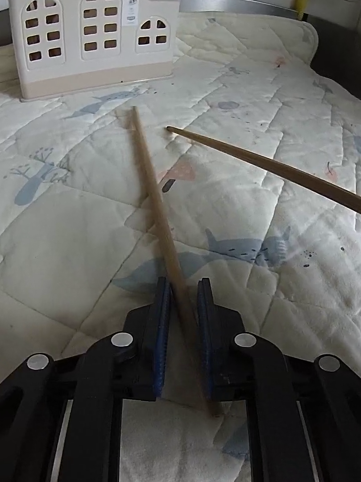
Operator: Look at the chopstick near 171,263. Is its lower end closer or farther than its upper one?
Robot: closer
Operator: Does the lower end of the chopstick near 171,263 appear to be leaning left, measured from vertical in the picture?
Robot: nope
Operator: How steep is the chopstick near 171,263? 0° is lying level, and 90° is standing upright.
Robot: 1°
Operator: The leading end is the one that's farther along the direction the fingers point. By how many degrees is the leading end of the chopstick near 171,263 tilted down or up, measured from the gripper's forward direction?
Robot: 35° up
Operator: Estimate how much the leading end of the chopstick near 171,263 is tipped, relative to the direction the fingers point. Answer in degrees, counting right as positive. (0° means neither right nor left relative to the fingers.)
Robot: -17
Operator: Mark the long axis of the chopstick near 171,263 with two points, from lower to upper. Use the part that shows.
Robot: 213,416 and 134,106
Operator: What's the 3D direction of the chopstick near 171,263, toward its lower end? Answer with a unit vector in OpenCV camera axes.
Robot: [0.23, 0.80, -0.56]
